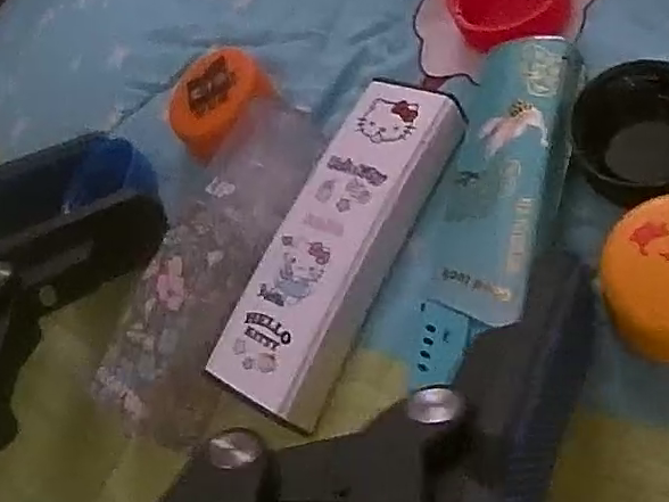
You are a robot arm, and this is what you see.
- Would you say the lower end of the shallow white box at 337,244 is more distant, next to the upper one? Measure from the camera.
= Nope
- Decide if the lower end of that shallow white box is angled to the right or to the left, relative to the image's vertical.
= To the left
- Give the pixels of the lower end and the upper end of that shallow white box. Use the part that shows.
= 254,405 and 432,86
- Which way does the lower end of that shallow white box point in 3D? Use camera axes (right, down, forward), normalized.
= [-0.50, 0.84, -0.20]
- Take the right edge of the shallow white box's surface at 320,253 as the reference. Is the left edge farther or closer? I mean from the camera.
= Farther
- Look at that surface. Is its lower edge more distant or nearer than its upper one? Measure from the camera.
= Nearer
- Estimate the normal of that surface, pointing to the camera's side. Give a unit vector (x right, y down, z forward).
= [-0.46, -0.46, -0.76]
